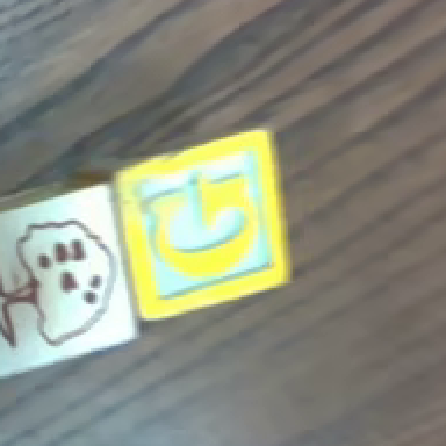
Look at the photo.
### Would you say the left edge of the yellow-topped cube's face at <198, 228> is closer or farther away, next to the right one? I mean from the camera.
closer

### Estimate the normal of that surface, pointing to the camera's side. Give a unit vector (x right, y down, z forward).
(0.44, 0.05, -0.90)

